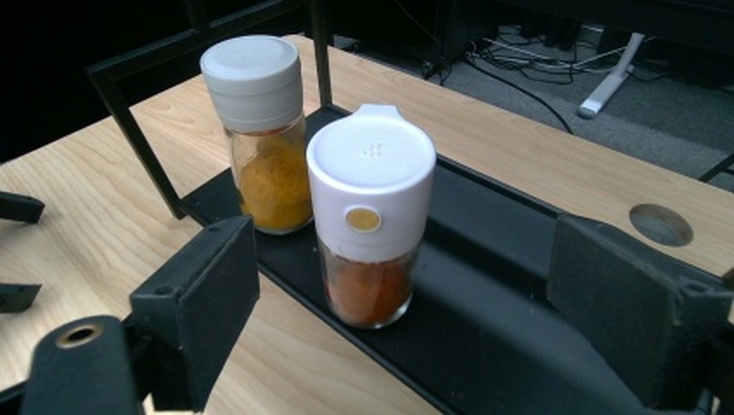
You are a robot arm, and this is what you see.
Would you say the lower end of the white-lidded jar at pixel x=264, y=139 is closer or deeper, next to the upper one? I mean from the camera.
deeper
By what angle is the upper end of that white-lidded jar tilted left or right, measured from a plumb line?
right by 3°
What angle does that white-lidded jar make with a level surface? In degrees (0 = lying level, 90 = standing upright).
87°
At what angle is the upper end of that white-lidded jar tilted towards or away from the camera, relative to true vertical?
towards by 1°
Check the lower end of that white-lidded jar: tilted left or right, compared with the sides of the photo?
right
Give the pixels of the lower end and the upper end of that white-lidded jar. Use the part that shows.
x=282, y=233 and x=244, y=35
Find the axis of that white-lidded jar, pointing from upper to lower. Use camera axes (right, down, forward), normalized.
(-0.03, 0.70, 0.72)
